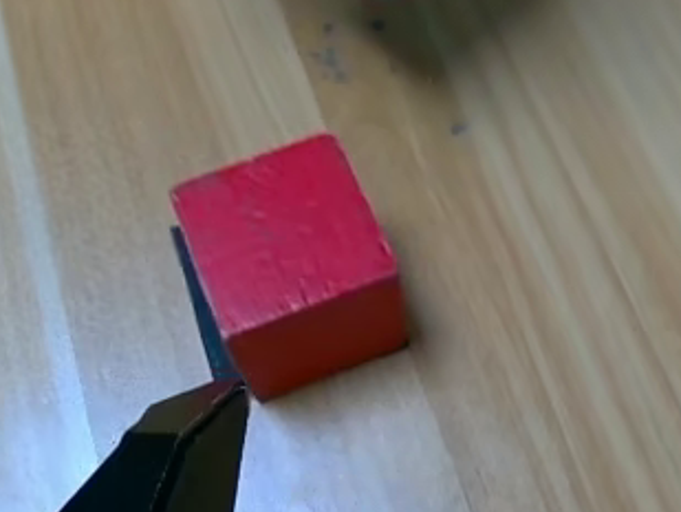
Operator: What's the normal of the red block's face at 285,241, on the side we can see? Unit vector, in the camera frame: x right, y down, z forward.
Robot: [-0.10, -0.49, -0.87]
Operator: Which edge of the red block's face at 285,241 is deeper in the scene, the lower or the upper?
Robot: the upper edge
